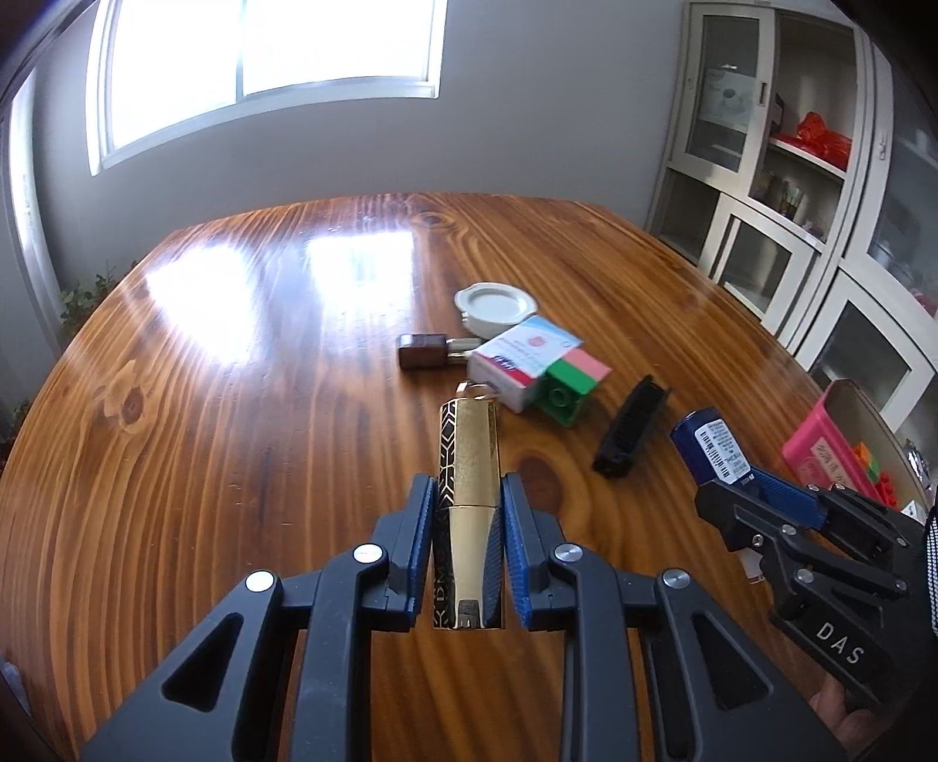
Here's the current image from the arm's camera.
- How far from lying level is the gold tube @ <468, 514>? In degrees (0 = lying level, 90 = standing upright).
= 10 degrees.
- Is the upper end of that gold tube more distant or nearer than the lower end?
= More distant.
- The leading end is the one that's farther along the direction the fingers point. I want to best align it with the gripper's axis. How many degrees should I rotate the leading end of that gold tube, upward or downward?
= Turn it downward by 39 degrees.
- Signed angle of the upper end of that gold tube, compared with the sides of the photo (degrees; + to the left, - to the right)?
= 0
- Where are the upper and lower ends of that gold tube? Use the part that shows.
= <468, 398> and <468, 629>
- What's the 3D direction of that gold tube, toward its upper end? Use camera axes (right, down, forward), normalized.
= [-0.01, -0.80, 0.61]
